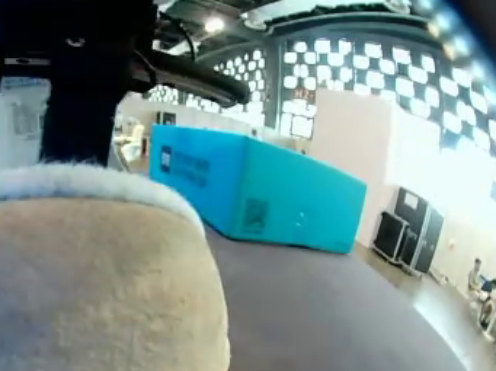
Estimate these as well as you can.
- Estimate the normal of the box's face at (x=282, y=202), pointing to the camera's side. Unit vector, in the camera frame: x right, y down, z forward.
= (0.56, 0.23, -0.80)
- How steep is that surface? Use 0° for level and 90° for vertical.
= 90°
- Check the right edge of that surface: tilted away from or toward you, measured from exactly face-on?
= away
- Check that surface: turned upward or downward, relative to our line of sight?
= down
